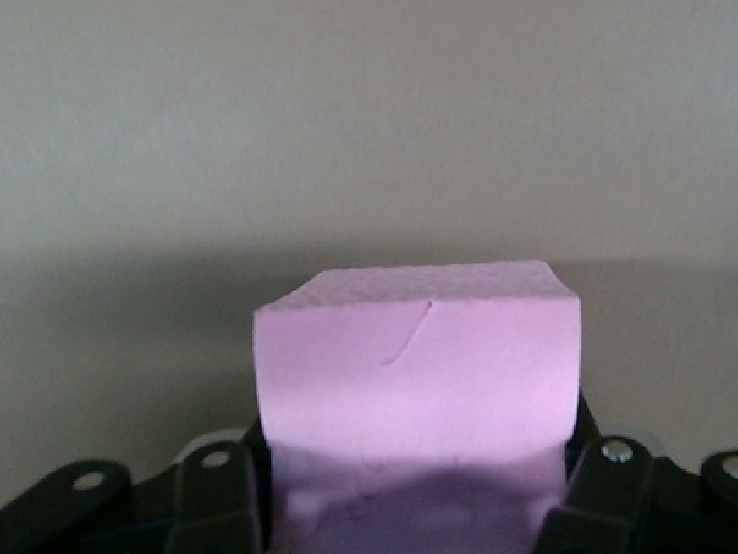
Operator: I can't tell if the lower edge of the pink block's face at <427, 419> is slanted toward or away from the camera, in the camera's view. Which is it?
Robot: Away from the camera
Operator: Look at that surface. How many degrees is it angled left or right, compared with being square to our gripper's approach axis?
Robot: 0°
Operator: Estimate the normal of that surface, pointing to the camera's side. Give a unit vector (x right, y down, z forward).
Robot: [-0.15, 0.18, -0.97]
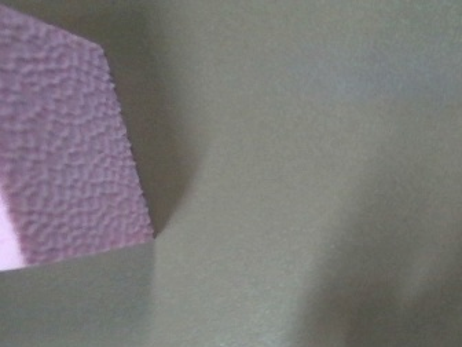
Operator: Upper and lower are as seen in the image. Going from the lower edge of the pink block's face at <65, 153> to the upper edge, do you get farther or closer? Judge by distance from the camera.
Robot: Farther
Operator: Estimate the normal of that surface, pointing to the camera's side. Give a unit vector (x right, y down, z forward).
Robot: [0.91, -0.19, -0.36]
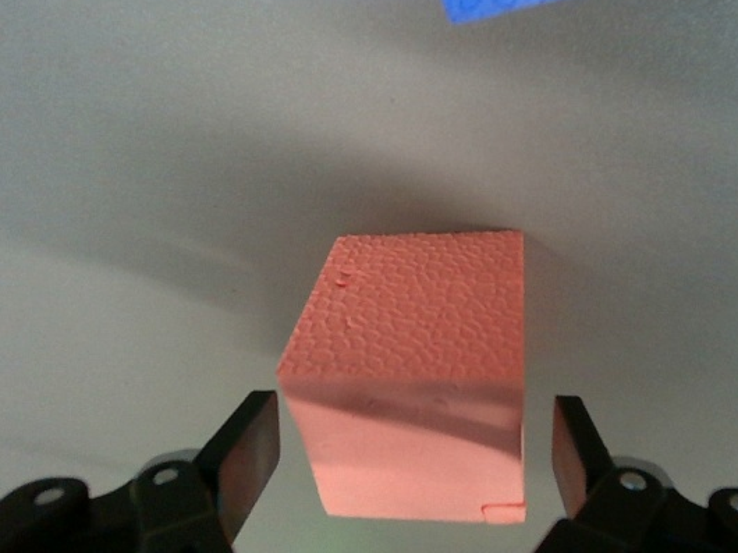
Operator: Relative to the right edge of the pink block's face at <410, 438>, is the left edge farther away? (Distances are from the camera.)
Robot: Yes
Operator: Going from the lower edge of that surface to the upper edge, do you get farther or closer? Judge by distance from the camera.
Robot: Closer
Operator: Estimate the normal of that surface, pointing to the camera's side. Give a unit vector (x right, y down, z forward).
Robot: [-0.20, 0.61, -0.77]
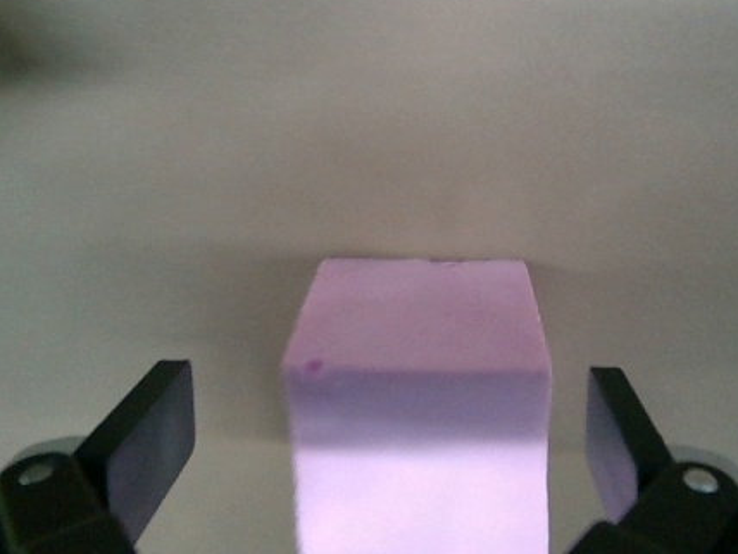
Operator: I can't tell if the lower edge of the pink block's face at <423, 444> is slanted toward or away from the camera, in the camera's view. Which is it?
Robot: Away from the camera
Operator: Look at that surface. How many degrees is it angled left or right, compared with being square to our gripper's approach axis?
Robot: Left by 1°
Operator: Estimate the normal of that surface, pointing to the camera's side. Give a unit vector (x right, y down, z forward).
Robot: [-0.10, 0.47, -0.88]
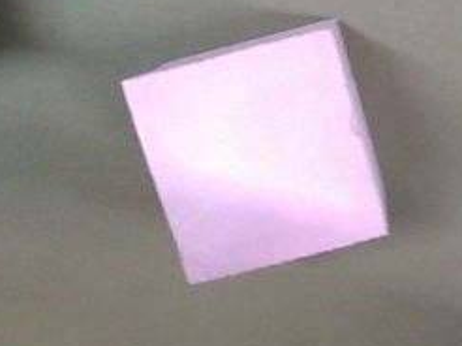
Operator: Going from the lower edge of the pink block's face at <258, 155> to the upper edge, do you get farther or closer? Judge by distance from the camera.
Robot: Closer
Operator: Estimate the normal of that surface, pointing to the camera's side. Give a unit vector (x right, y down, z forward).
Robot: [-0.17, 0.22, -0.96]
